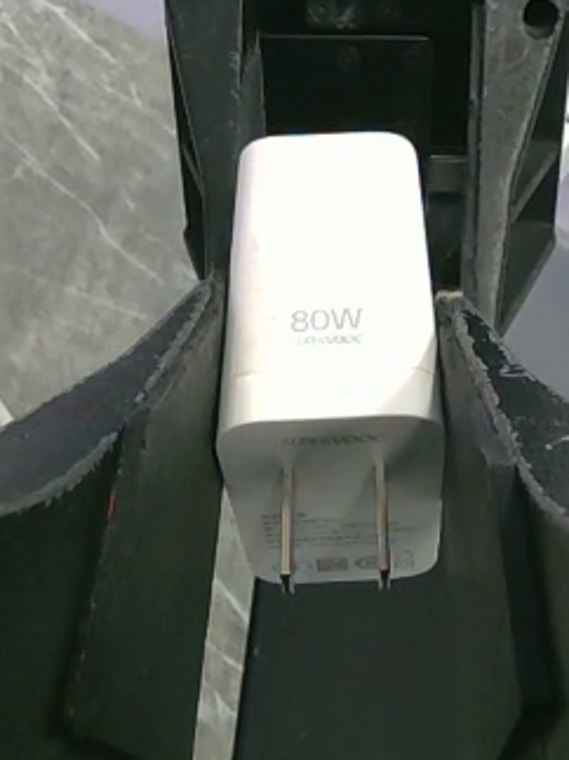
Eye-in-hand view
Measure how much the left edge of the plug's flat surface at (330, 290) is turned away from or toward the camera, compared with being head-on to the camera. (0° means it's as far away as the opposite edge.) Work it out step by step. Normal (right, down, forward): x=-0.08, y=-0.55, z=-0.83
Result: Away by 3°
